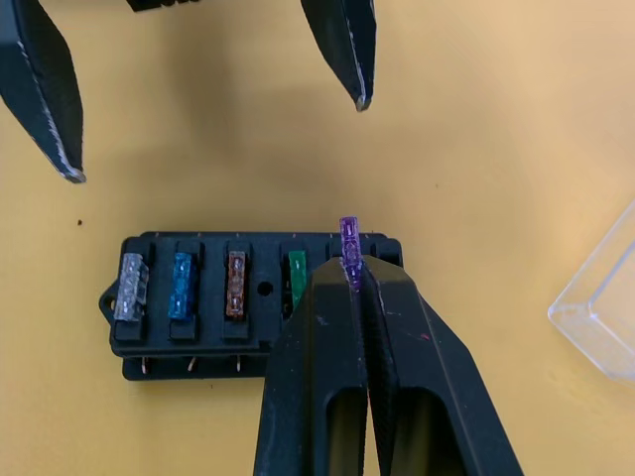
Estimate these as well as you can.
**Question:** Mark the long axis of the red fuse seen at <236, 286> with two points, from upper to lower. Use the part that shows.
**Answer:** <237, 252> and <234, 320>

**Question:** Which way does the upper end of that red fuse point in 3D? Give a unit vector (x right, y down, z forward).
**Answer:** (-0.04, -0.92, 0.39)

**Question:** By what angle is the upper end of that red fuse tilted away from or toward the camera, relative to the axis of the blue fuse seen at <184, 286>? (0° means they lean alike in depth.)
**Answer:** 0°

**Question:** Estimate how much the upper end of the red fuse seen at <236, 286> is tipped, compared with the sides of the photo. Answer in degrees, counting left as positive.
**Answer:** -2

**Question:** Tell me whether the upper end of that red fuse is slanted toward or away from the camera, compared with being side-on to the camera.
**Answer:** Away from the camera

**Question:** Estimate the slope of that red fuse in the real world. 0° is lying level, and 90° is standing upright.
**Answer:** 5°

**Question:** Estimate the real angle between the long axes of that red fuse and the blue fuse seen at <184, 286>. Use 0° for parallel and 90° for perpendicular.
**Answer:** 0°

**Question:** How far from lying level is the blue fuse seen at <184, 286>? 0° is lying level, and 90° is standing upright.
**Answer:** 5°

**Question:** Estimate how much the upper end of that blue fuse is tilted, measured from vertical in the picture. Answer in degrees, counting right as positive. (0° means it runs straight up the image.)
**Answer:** 6

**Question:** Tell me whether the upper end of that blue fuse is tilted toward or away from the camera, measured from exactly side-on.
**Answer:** Away from the camera

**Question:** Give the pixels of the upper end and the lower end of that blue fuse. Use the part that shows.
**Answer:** <187, 253> and <180, 320>

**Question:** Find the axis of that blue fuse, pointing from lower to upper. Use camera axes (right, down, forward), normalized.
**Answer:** (-0.04, -0.92, 0.39)

